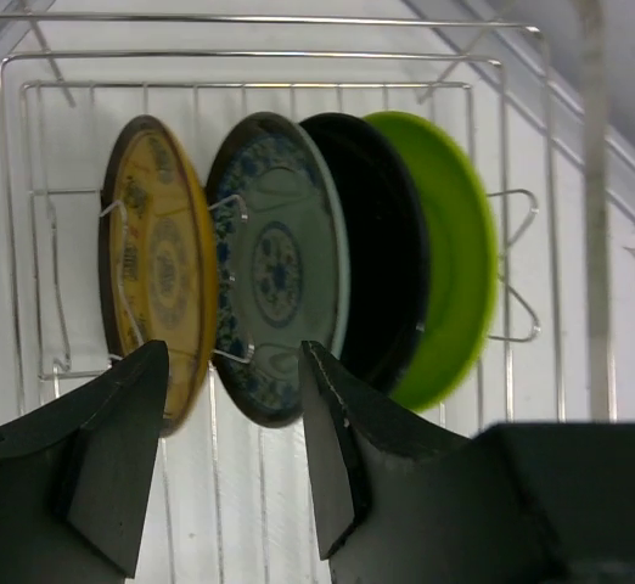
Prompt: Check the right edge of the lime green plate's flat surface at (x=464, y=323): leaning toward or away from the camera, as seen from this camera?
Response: toward

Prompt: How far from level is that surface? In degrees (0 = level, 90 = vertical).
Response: 50 degrees

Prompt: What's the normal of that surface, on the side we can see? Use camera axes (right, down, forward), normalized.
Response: x=-0.58, y=-0.02, z=-0.81

